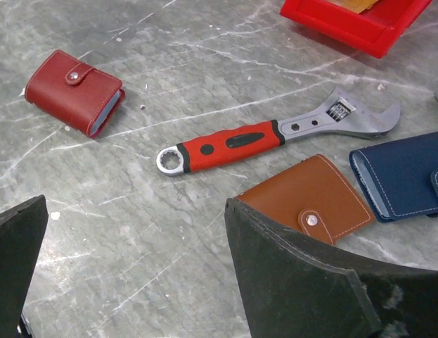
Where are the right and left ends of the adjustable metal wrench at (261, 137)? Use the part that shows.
(398, 97) and (157, 167)

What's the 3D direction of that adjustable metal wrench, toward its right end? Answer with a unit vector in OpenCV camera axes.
x=0.94, y=-0.28, z=0.20

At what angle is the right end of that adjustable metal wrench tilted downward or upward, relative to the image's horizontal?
upward by 16 degrees

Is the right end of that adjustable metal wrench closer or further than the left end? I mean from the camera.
further

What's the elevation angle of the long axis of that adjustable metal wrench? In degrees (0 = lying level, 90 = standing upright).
0 degrees

